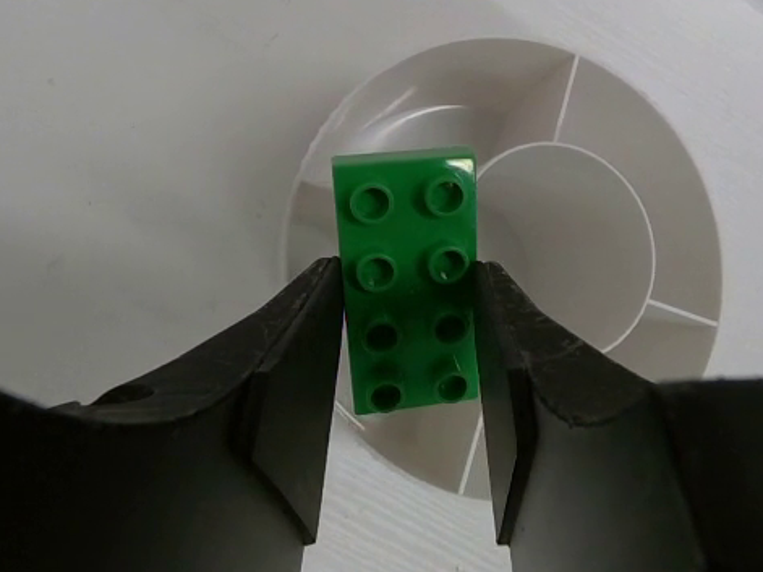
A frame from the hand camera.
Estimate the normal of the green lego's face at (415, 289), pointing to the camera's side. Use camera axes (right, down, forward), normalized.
x=0.07, y=0.36, z=-0.93
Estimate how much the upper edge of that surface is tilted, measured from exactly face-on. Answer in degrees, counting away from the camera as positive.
-22
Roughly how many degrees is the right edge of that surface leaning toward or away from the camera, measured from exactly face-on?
away by 7°
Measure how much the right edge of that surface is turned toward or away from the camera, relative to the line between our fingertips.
away by 8°
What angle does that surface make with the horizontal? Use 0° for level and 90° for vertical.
24°
